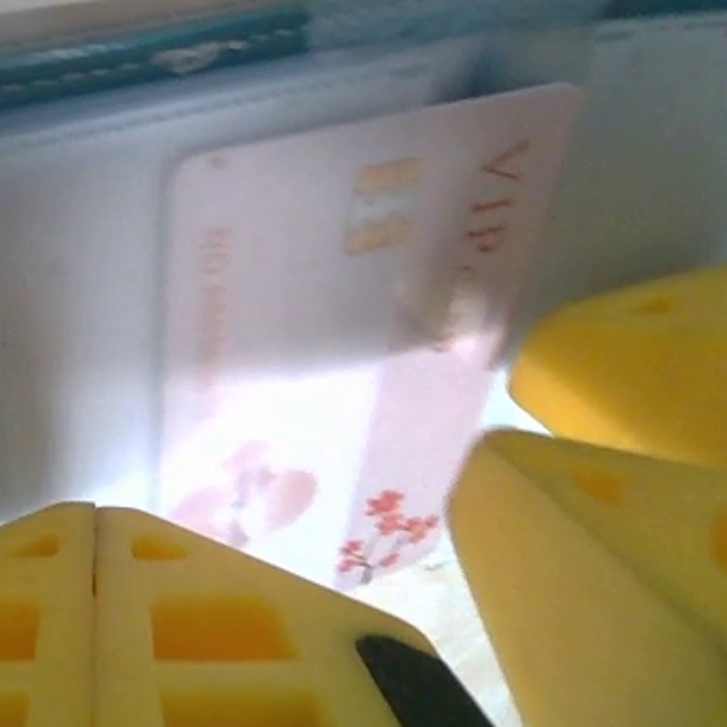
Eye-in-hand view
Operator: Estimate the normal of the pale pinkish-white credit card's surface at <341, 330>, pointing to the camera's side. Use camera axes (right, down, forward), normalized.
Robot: (0.58, 0.55, -0.60)
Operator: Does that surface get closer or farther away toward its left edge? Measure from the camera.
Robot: Closer.
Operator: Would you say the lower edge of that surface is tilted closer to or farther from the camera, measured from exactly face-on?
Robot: Farther.
